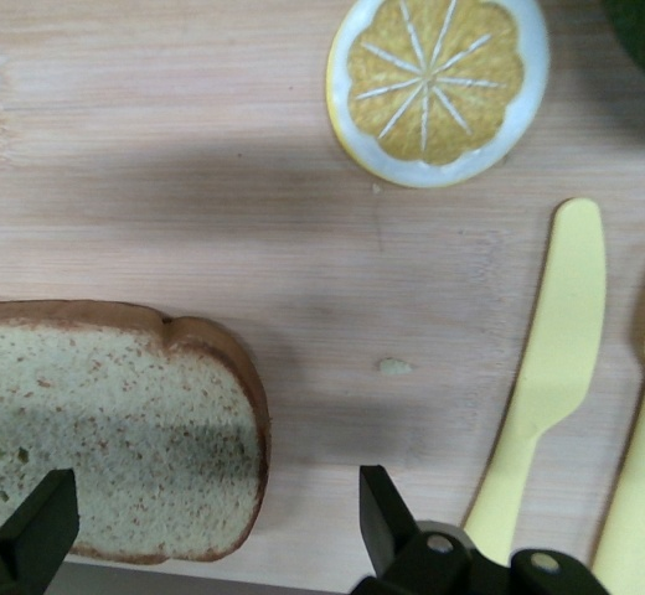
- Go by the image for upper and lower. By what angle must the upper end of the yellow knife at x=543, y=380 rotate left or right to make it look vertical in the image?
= turn it left by 19°
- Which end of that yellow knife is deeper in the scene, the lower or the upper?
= the lower end
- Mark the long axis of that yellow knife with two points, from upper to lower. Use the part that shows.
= x=604, y=201 and x=482, y=555
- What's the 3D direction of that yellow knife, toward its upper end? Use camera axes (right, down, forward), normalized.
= (0.11, -0.92, -0.37)
